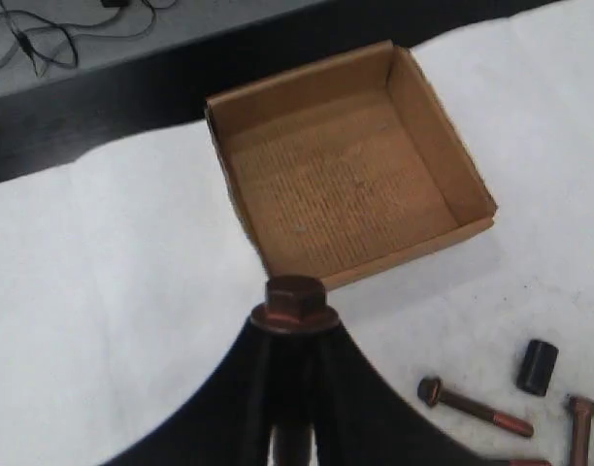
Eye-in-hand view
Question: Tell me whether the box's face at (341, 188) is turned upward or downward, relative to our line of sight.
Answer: Upward.

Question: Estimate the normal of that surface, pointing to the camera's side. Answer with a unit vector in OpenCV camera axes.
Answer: [0.04, -0.32, -0.94]

